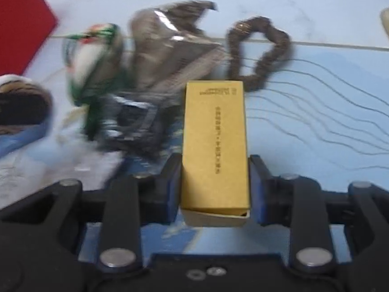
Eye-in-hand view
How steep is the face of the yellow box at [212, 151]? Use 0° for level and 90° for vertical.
8 degrees

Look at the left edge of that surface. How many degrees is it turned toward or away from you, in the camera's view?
4 degrees away

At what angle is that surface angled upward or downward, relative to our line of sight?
26 degrees up

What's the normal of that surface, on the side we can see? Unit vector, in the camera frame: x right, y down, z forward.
[-0.10, -0.45, -0.89]

